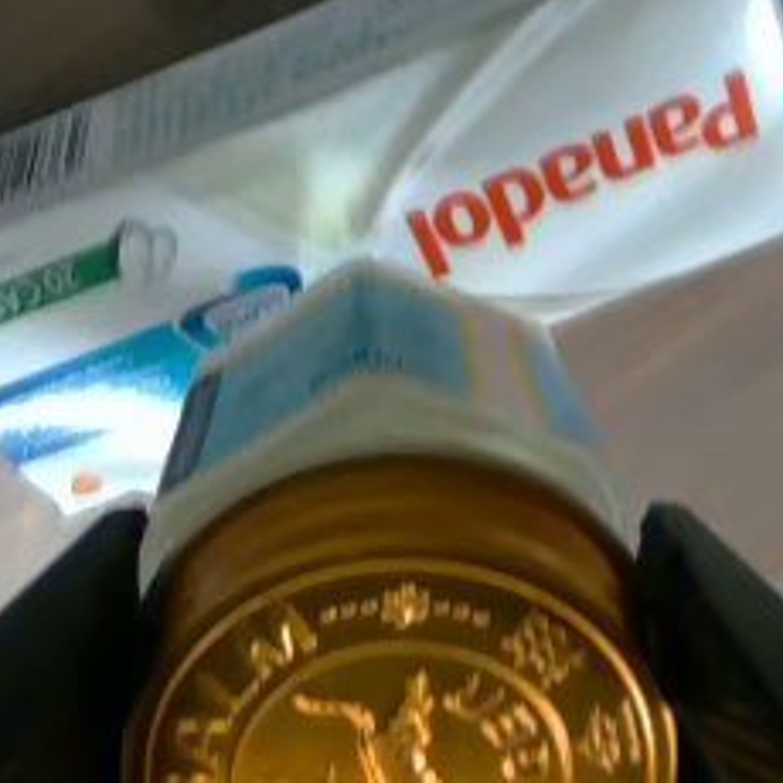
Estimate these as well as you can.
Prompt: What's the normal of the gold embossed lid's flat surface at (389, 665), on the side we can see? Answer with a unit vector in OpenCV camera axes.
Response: [0.01, 0.20, -0.98]

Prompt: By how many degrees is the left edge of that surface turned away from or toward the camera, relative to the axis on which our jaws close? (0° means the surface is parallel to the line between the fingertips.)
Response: toward the camera by 1°

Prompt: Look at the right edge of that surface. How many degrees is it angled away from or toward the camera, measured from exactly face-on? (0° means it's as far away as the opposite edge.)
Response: away from the camera by 1°

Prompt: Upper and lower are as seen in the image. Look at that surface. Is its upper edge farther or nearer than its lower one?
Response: nearer

